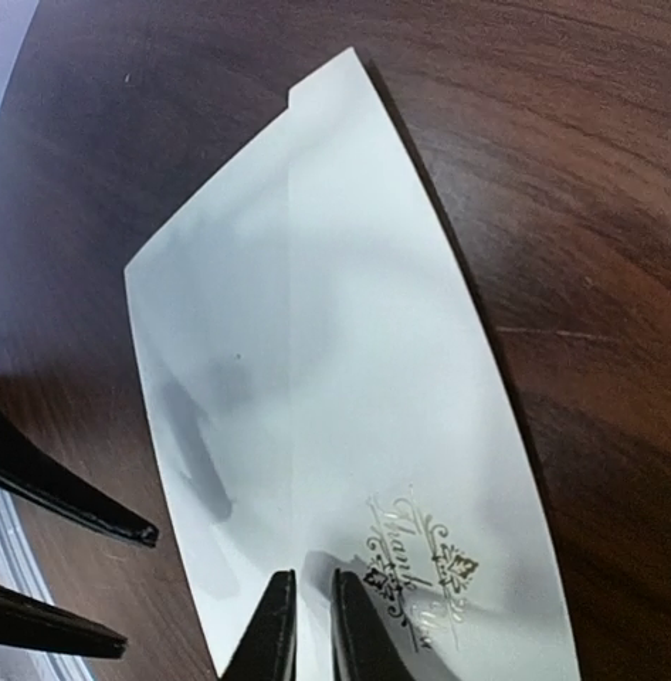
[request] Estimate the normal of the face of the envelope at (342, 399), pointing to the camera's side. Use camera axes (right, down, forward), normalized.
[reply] (-0.62, -0.02, -0.78)
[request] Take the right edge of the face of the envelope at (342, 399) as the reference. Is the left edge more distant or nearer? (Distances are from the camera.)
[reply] more distant
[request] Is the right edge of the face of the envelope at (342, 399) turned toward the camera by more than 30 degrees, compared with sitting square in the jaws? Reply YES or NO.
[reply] YES
